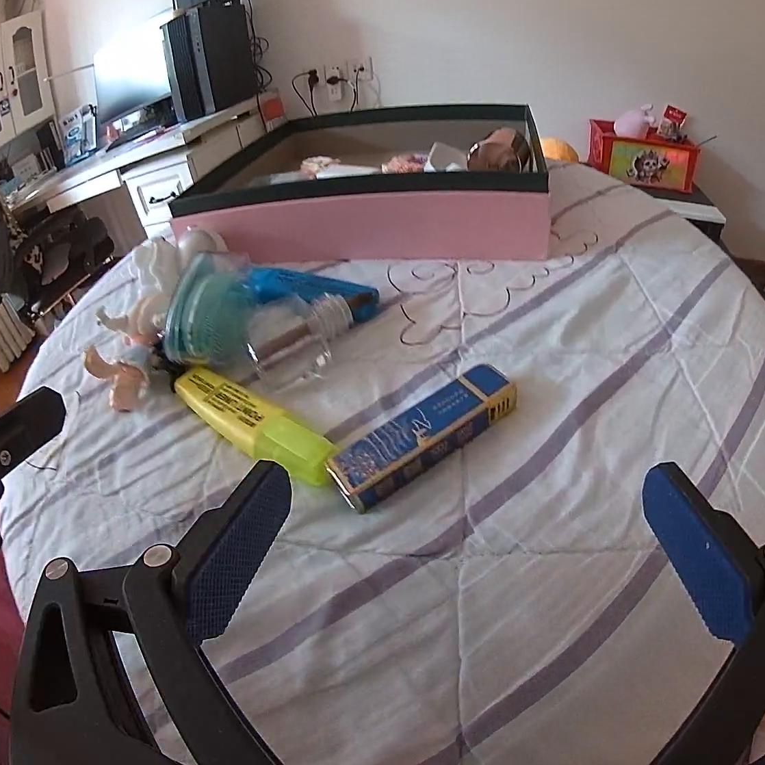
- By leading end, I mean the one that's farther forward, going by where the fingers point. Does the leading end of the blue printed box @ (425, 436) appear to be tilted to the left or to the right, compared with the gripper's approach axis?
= right
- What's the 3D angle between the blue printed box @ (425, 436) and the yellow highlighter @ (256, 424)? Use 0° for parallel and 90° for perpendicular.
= 70 degrees
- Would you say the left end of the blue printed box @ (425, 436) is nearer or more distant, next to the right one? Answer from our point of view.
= nearer
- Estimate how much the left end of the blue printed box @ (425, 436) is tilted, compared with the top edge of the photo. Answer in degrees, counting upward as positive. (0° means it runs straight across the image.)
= -36
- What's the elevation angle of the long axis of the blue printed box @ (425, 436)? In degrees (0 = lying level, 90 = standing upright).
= 1 degree
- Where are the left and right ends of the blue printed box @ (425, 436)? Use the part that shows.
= (343, 494) and (507, 375)
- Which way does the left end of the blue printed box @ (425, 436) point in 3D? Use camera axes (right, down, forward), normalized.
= x=-0.81, y=0.52, z=-0.27
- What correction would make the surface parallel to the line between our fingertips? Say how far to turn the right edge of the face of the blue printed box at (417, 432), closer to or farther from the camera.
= turn it 2 degrees farther from the camera
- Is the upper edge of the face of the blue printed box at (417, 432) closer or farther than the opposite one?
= farther
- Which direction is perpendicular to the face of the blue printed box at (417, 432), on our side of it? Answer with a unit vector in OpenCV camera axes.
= x=-0.17, y=-0.66, z=-0.73
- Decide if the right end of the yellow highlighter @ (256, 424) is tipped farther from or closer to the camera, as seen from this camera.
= closer
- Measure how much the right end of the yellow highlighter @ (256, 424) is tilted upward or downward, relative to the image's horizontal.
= 34 degrees down
